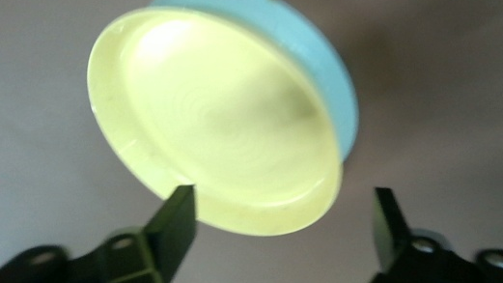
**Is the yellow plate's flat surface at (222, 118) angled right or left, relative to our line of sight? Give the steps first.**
Normal (right, down, forward): (-0.42, 0.62, -0.67)
Result: left

